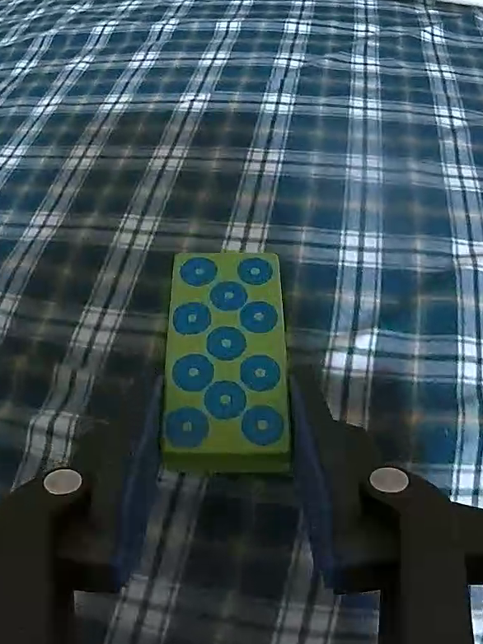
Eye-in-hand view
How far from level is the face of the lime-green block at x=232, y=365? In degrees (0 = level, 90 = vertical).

5 degrees

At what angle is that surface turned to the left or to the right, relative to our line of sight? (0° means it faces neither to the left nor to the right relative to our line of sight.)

to the left by 1 degree

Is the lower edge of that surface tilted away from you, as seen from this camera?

no

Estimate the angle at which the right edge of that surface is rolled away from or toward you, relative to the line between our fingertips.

toward me by 1 degree

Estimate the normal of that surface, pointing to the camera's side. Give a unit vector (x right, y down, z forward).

[0.00, -0.52, -0.85]

